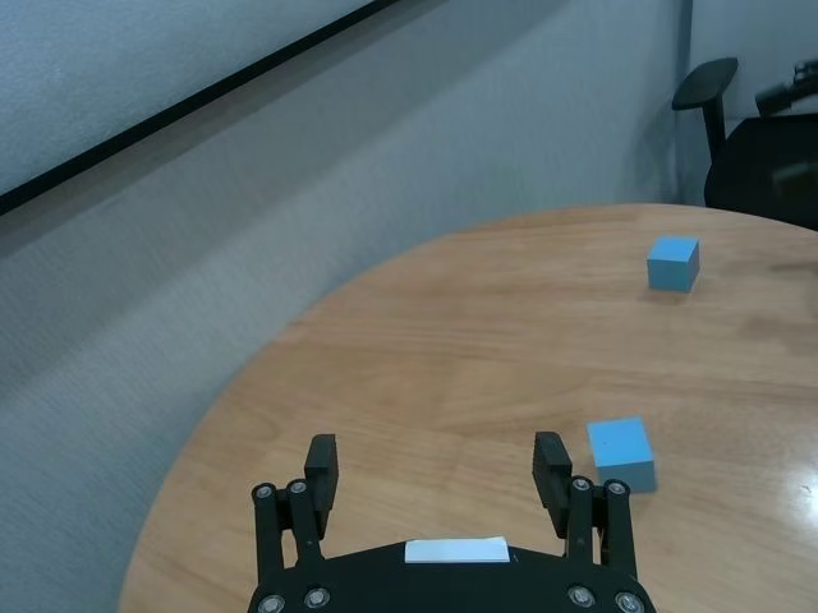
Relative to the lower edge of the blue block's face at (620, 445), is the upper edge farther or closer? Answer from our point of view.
farther
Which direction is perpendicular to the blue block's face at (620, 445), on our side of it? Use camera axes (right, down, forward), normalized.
x=-0.36, y=-0.78, z=-0.52
